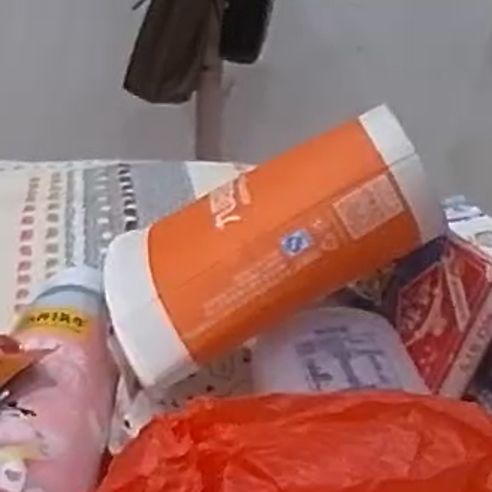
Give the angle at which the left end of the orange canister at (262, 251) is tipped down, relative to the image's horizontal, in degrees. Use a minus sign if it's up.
30

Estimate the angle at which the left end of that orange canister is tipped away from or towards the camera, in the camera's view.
1 degree away from the camera

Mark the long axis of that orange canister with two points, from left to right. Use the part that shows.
(105, 346) and (423, 161)

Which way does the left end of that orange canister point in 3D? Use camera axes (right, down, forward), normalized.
x=-0.87, y=0.49, z=0.03

